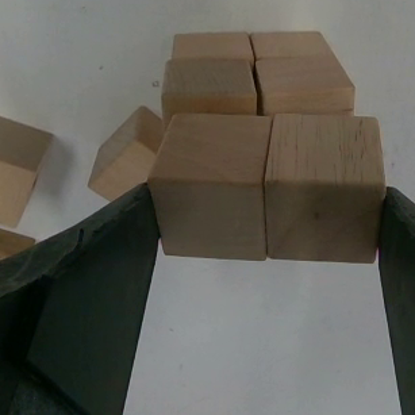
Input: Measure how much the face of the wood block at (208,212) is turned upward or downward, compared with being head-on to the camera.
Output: Down by 42 deg.
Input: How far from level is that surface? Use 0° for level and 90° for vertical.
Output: 13 deg.
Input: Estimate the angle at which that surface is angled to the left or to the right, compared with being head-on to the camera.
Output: Left by 15 deg.
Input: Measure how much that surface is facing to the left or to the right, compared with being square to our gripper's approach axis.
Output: Left by 4 deg.
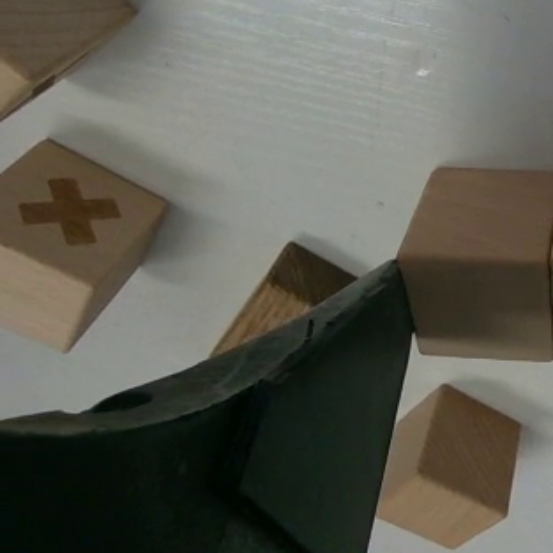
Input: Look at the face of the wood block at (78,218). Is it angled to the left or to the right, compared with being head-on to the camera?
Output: Right.
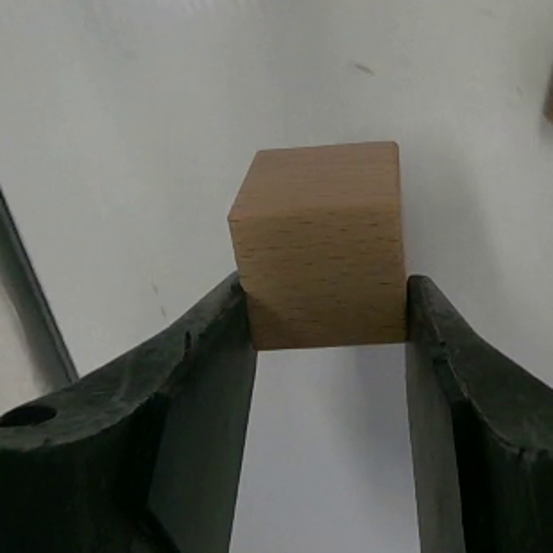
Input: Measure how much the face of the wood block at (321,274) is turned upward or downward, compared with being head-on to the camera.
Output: Down by 30 deg.
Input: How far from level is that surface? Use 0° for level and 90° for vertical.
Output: 9 deg.
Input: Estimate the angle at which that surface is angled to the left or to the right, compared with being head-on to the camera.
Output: Left by 7 deg.
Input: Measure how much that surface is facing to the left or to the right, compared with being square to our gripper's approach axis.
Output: Left by 3 deg.
